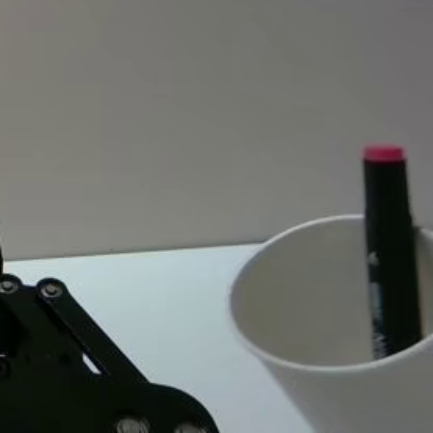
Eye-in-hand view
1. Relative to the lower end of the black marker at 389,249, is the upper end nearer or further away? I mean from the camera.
Nearer
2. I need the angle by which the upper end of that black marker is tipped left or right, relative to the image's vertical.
4° left
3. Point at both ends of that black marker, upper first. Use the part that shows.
382,145 and 398,363
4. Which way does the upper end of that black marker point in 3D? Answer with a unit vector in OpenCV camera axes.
x=-0.01, y=-0.97, z=-0.23
